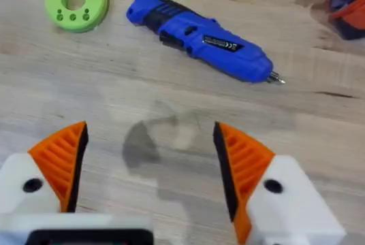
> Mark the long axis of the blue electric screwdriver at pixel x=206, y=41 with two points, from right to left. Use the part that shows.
x=285, y=81 and x=130, y=2
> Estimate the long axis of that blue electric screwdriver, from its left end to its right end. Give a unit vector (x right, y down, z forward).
x=0.87, y=0.49, z=-0.01
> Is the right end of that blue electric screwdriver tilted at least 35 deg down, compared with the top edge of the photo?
Nope.
